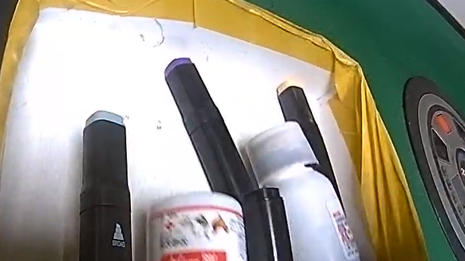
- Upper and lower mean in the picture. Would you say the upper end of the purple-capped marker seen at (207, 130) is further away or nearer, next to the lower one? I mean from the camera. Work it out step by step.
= Ends: upper (172, 60); lower (239, 201)
Axis, lower to upper (right, down, forward): x=-0.41, y=-0.83, z=0.37
Result: further away
